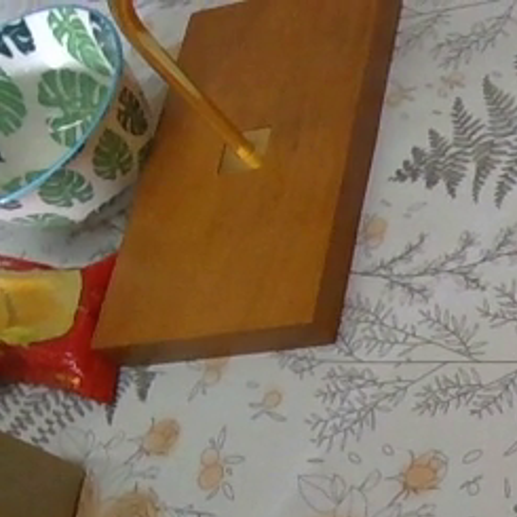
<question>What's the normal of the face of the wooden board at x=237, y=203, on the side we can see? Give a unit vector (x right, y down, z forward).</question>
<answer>x=-0.58, y=-0.54, z=-0.61</answer>
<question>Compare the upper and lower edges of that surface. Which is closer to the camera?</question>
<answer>The lower edge.</answer>
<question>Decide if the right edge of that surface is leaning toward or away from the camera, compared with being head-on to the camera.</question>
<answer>Toward the camera.</answer>
